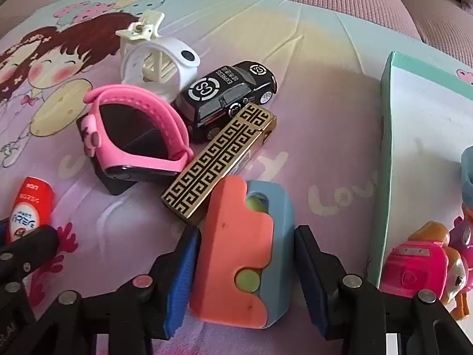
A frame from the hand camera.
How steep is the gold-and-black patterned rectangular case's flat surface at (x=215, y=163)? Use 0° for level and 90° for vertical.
3 degrees
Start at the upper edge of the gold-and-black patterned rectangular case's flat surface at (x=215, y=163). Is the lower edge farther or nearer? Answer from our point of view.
nearer
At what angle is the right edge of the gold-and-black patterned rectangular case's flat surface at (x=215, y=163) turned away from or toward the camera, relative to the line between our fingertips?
2 degrees toward
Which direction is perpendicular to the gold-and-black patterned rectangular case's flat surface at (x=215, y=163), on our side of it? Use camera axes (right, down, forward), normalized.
x=-0.06, y=-0.47, z=-0.88
